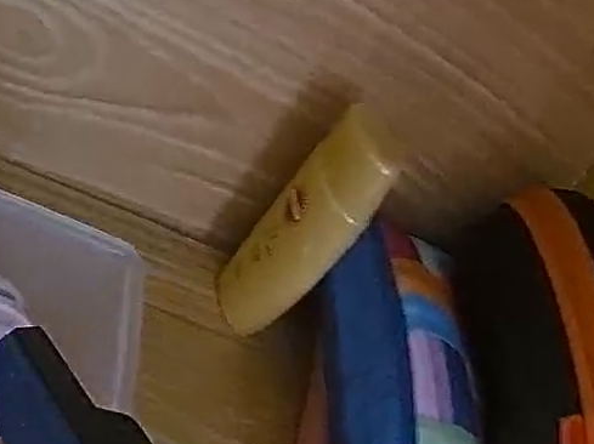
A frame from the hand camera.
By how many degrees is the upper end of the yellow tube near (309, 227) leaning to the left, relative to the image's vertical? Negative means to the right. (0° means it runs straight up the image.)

-37

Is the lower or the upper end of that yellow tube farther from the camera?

the lower end

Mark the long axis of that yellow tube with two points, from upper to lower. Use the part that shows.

(382, 121) and (227, 328)

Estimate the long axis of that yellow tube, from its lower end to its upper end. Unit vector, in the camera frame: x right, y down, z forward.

(0.55, -0.69, -0.47)

